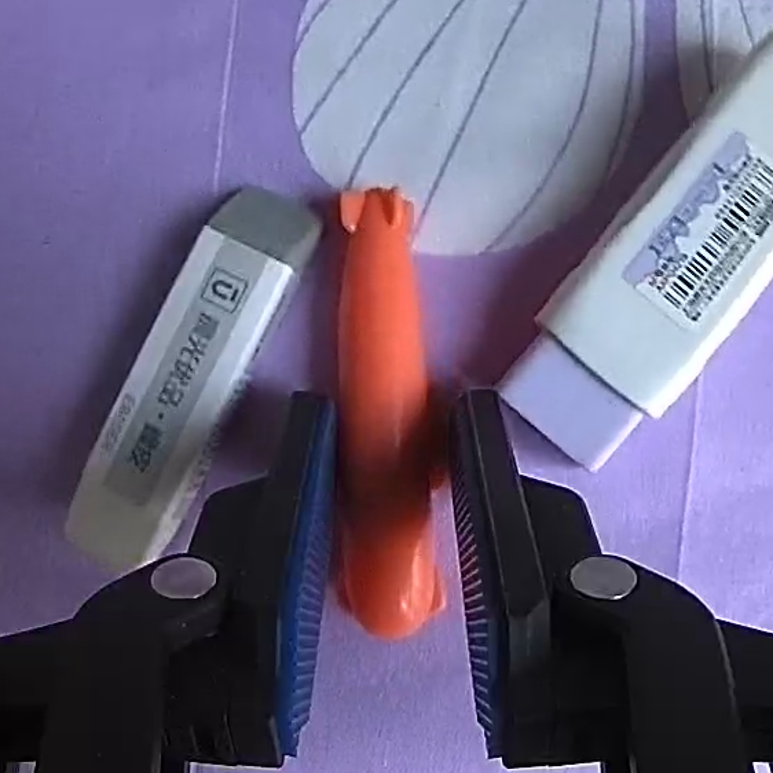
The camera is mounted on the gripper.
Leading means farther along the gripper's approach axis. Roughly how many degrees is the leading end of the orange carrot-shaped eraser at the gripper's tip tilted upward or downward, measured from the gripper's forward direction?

57° up

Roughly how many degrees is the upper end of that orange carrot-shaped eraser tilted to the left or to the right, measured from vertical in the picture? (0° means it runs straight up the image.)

3° left

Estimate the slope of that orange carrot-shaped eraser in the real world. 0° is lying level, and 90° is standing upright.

1°

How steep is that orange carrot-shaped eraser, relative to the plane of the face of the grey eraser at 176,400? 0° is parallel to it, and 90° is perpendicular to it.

3°

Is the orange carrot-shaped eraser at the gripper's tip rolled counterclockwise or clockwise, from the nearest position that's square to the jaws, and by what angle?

4° CCW

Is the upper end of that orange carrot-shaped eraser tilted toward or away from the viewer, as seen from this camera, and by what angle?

4° away

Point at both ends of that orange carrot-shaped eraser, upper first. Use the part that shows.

372,187 and 394,640

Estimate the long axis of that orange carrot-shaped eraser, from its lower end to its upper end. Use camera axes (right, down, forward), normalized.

(-0.05, -0.99, 0.10)

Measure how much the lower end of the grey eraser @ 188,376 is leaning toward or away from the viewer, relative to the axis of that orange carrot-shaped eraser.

9° away

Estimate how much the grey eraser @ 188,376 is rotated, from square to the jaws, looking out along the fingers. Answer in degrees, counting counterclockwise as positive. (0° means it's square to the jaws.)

-27

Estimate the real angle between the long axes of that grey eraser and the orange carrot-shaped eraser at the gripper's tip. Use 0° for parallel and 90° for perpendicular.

27°

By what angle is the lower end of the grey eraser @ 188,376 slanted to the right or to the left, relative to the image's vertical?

25° left

